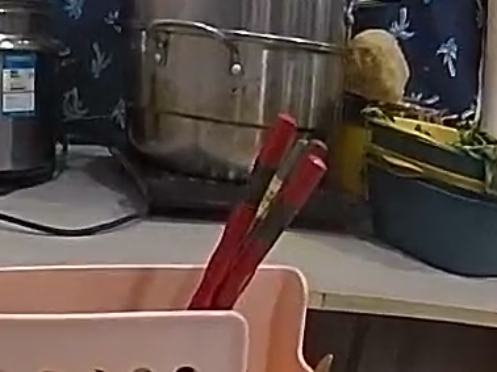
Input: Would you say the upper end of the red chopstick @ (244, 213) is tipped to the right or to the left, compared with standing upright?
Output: right
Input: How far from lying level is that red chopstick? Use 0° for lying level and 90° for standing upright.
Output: 69°
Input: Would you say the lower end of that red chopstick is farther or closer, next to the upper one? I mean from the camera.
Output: farther
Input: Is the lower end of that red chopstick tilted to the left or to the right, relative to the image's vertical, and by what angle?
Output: 26° left
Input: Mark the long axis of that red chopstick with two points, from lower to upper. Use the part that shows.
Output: (195, 309) and (291, 116)
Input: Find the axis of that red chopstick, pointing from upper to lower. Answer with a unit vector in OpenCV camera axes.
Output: [-0.45, 0.88, 0.12]
